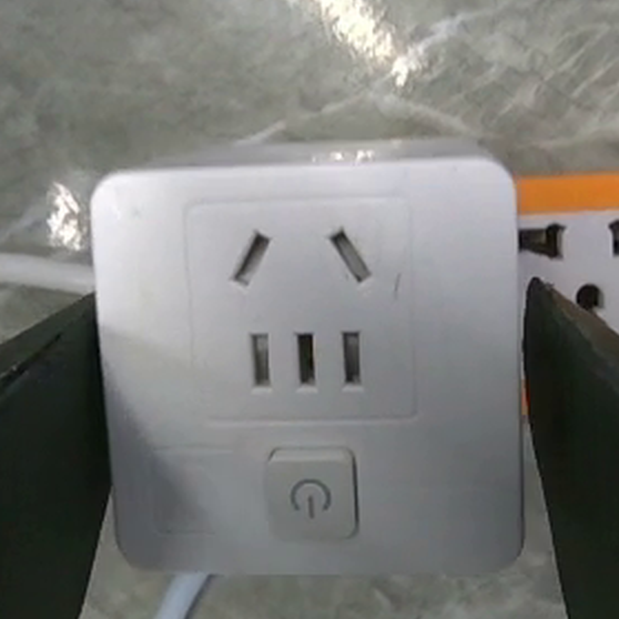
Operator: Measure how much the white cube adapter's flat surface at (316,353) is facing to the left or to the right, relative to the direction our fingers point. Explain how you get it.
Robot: Normal (right, down, forward): (-0.11, 0.21, -0.97)
Fingers: (0.04, -0.84, 0.54)
Result: 4 degrees left
